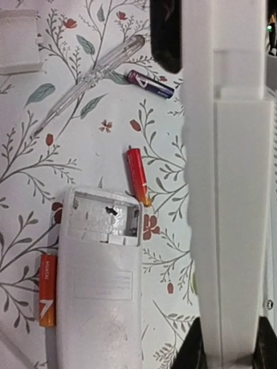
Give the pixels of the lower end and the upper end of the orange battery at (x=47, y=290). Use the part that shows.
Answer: (x=47, y=327) and (x=49, y=254)
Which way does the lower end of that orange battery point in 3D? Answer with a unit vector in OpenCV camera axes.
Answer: x=-0.11, y=0.95, z=-0.30
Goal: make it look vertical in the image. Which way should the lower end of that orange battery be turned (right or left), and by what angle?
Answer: turn it 2° right
